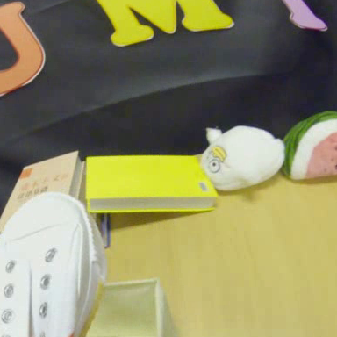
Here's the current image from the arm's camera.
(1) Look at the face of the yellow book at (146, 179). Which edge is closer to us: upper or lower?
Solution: the lower edge
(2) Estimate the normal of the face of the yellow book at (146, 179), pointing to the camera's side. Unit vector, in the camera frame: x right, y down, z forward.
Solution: [0.13, -0.84, -0.53]
